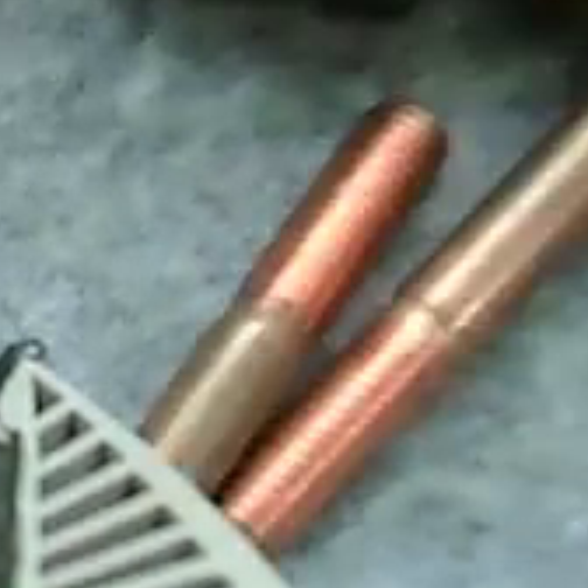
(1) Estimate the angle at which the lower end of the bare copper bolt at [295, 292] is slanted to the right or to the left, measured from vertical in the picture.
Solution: To the left by 35 degrees.
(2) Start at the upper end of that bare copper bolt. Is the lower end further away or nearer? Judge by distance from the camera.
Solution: Nearer.
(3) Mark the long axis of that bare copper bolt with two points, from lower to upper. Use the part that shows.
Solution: [172, 467] and [424, 109]
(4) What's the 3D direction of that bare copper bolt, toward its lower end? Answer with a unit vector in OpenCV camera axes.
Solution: [-0.52, 0.79, -0.32]
